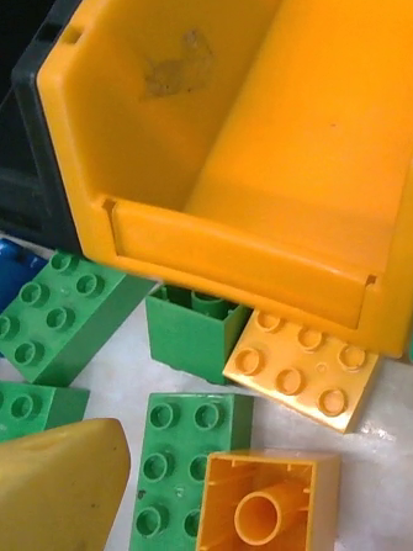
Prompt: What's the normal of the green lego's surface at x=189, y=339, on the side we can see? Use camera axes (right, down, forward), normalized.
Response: x=-0.57, y=0.42, z=-0.71

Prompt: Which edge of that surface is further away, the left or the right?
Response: Left.

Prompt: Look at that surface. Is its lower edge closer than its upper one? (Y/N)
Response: N

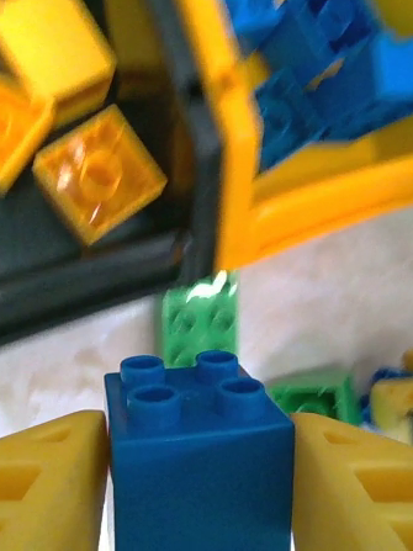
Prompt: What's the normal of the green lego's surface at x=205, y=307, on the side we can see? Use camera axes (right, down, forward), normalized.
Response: x=0.30, y=-0.03, z=-0.95

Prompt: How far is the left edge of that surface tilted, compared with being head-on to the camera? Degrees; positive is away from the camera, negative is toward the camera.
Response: -17

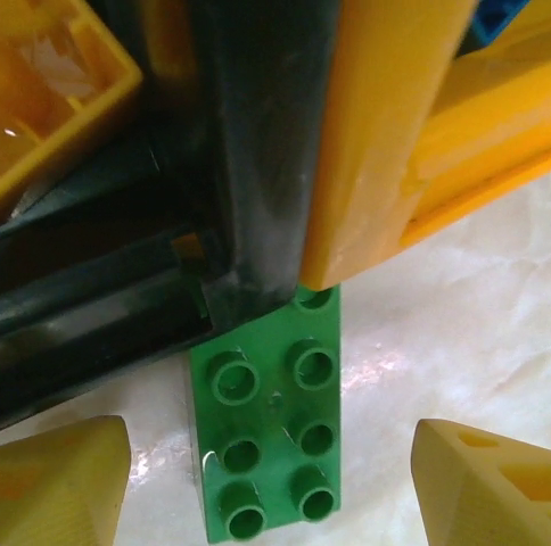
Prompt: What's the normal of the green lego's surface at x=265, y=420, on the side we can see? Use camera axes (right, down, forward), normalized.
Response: x=0.31, y=0.22, z=-0.93

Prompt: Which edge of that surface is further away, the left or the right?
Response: Right.

